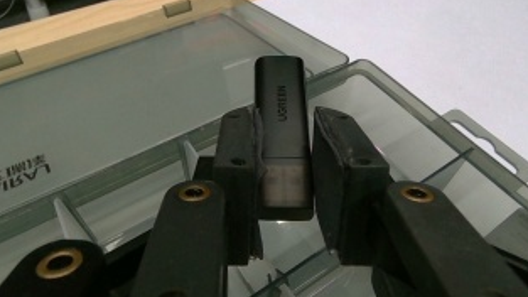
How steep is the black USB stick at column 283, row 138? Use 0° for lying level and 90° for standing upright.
10°

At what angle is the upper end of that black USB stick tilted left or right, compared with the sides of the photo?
left by 4°

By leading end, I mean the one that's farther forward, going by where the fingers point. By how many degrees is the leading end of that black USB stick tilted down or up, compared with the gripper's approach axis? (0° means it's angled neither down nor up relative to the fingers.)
up by 44°

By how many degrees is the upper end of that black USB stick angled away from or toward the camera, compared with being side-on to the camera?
away by 30°

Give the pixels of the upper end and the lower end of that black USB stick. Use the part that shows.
column 277, row 56 and column 290, row 220

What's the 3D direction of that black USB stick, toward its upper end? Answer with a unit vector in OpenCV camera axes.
(-0.04, -0.89, 0.46)

